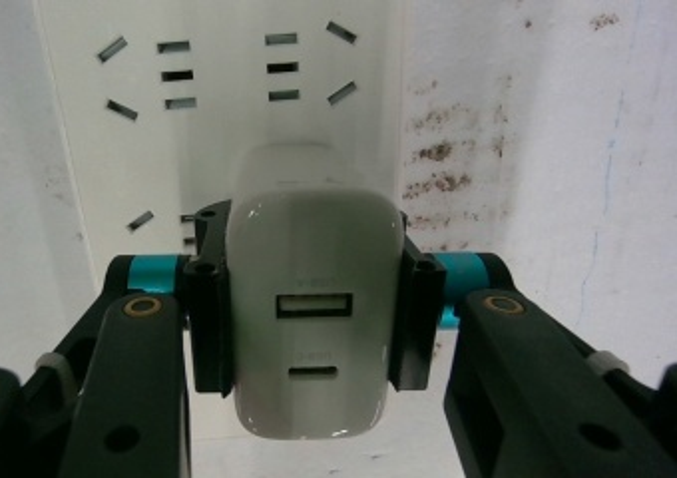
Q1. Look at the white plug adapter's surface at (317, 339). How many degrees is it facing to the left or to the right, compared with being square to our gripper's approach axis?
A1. right by 1°

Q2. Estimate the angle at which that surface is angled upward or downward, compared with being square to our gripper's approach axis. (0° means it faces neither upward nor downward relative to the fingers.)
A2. down by 1°

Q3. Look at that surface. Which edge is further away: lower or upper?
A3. lower

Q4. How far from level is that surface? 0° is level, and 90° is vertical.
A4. 2°

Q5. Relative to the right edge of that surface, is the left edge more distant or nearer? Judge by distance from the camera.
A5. nearer

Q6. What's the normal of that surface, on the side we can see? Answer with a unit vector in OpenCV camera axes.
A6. [0.20, 0.32, -0.93]

